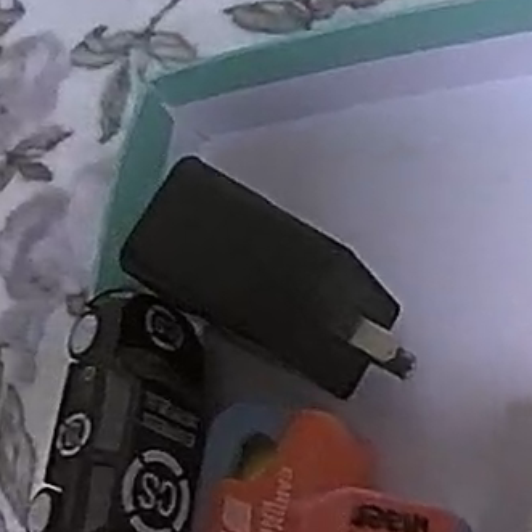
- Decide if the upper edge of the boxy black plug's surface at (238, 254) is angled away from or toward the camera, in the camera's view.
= away
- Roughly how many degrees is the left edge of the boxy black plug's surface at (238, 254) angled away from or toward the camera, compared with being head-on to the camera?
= 27° away
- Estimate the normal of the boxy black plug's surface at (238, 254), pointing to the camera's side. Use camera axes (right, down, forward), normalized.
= x=-0.39, y=-0.37, z=-0.84
